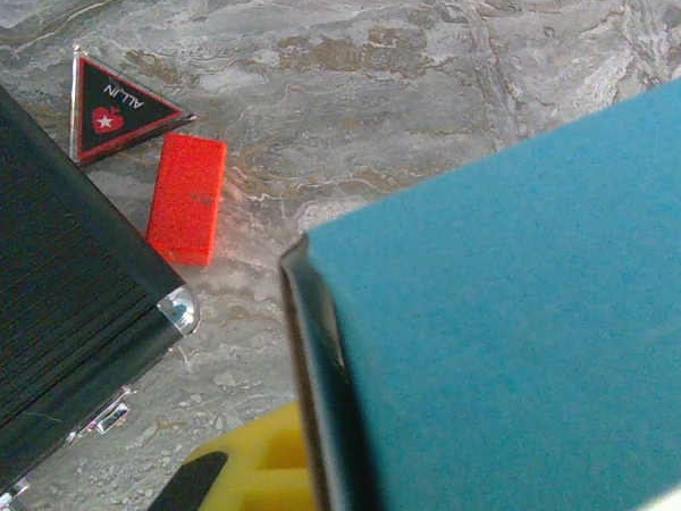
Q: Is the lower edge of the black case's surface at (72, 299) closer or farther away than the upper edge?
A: Closer.
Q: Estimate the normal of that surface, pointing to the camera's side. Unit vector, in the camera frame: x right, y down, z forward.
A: [0.29, -0.22, -0.93]
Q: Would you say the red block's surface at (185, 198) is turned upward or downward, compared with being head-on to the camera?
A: Upward.
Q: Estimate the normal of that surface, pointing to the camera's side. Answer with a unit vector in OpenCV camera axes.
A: [0.33, -0.23, -0.92]
